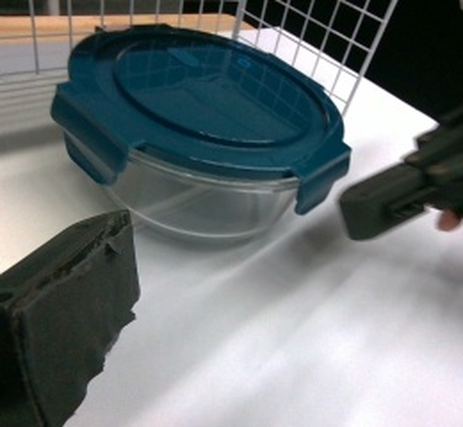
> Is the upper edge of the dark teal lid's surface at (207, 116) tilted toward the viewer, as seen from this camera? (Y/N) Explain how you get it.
Normal (right, down, forward): x=0.21, y=-0.74, z=-0.64
Result: N
